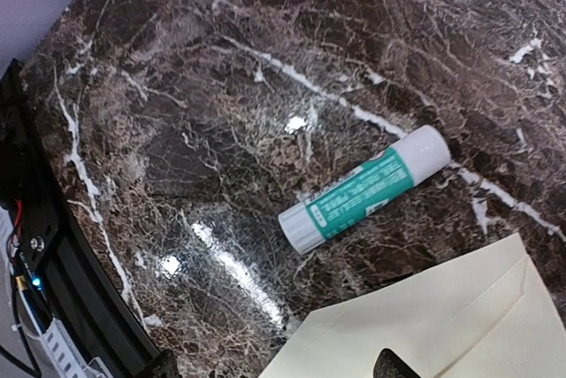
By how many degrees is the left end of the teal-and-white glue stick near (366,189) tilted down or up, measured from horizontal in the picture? down by 33 deg
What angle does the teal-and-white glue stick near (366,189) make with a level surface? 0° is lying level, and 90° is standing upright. 1 deg
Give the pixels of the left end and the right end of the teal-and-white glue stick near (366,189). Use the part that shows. (288,239) and (443,138)
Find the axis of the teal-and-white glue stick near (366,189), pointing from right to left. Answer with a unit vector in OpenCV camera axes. x=-0.83, y=0.55, z=0.12
